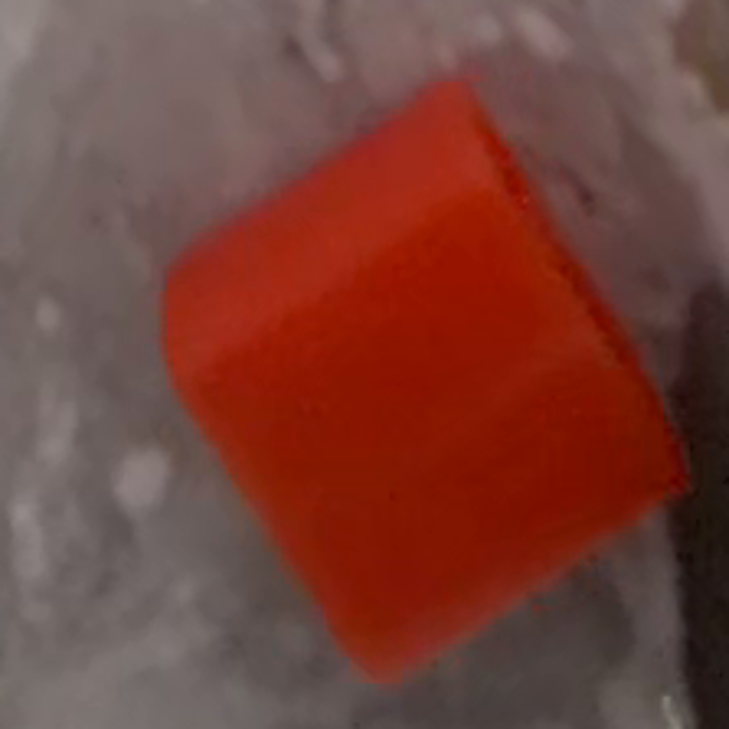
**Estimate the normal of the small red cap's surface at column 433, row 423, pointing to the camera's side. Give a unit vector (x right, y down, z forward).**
[0.07, 0.55, -0.83]

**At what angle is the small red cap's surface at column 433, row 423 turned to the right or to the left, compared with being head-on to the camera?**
7° right

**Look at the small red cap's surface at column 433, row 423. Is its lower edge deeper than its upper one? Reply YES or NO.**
YES

